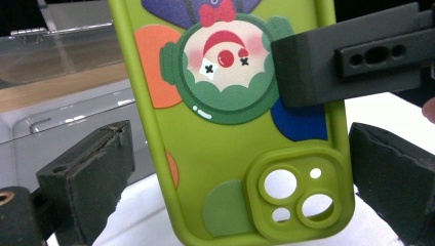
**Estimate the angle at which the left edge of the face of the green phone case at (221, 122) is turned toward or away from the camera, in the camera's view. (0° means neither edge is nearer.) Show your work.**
Normal (right, down, forward): x=-0.02, y=0.15, z=-0.99
Result: 0 deg

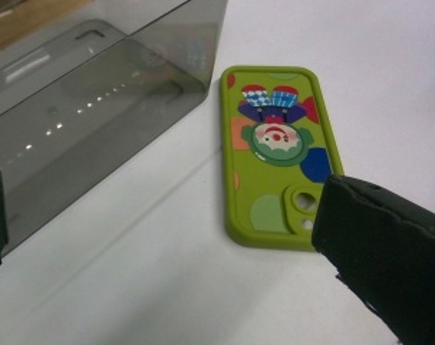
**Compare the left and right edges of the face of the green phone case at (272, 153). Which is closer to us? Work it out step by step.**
Normal (right, down, forward): x=0.15, y=-0.53, z=-0.84
Result: The left edge

